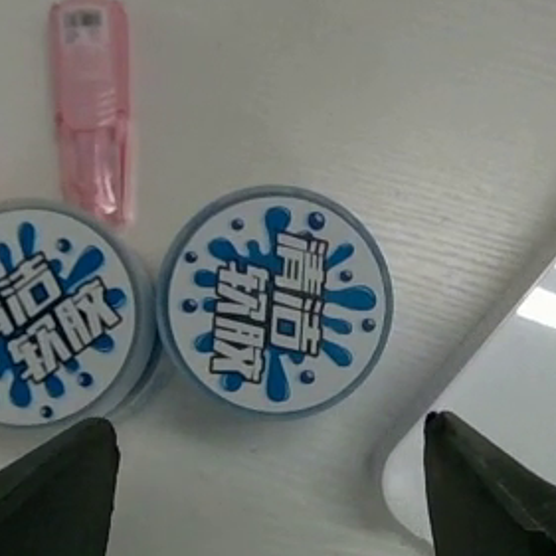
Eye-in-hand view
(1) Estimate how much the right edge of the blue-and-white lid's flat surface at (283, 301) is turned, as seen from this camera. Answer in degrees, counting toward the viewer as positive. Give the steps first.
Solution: Normal (right, down, forward): [-0.01, -0.16, -0.99]
Result: 0
